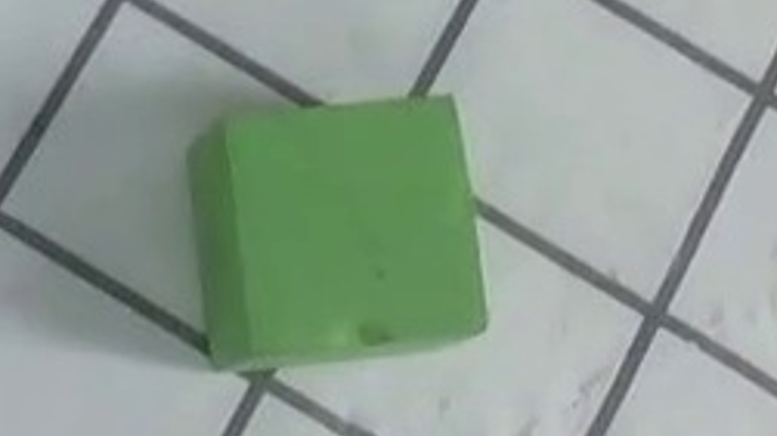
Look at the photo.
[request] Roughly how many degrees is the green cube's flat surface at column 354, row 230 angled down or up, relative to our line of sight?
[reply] 8 degrees up
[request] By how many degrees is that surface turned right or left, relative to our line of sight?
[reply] 11 degrees right
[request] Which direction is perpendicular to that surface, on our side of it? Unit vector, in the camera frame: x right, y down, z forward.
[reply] [0.20, -0.14, -0.97]
